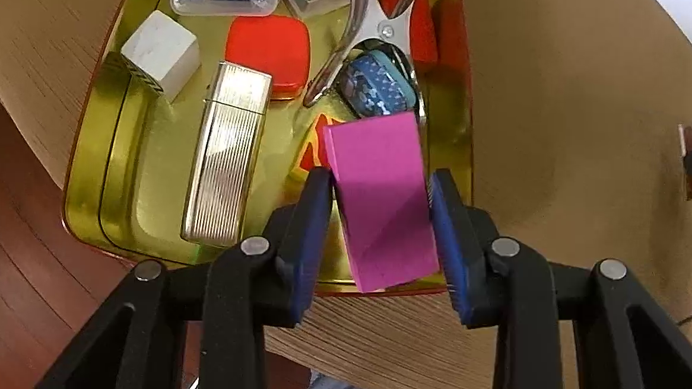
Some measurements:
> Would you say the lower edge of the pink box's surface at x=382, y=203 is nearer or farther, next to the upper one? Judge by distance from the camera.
Farther
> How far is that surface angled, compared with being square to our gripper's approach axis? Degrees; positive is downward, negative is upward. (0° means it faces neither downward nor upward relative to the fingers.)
-23
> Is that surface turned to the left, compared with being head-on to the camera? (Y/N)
N
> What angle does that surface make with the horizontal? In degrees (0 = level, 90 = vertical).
19°
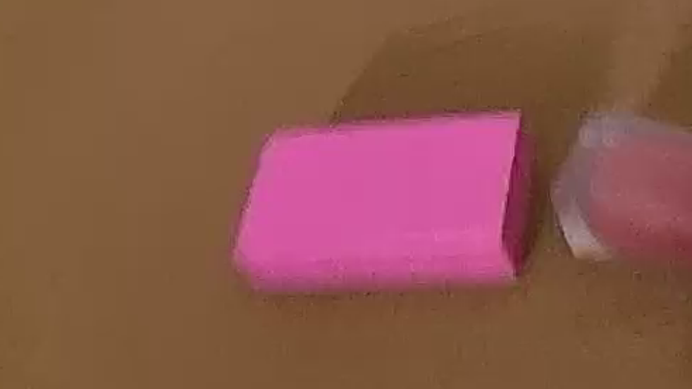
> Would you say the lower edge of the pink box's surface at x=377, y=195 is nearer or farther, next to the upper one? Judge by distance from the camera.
Nearer
